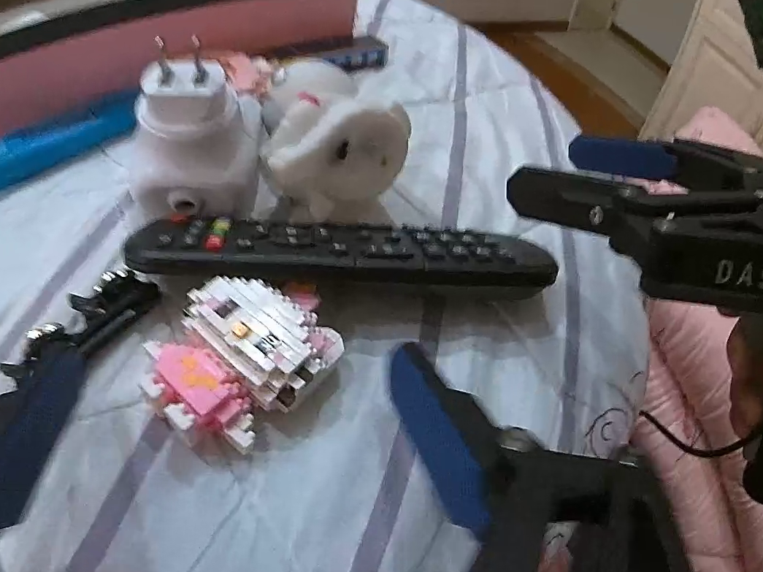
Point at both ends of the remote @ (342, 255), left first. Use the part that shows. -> (124, 240) and (557, 266)
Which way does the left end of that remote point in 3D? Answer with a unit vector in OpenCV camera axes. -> x=-0.96, y=-0.05, z=-0.26
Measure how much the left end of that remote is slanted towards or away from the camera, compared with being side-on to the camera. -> 13° towards the camera
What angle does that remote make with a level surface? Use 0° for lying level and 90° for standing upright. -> 0°
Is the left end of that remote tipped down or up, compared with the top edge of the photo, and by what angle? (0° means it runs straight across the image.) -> 3° up
